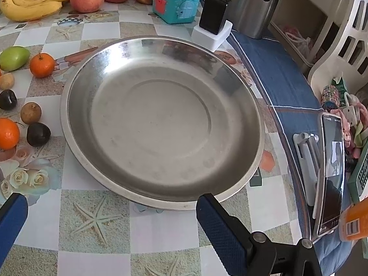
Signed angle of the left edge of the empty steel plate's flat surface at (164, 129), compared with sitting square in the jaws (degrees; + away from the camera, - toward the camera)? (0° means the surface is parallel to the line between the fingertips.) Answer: 2
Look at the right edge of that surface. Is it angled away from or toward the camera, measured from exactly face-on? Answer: Away
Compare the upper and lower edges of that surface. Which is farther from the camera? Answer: Upper
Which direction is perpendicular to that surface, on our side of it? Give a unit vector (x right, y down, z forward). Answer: (0.28, -0.48, -0.83)
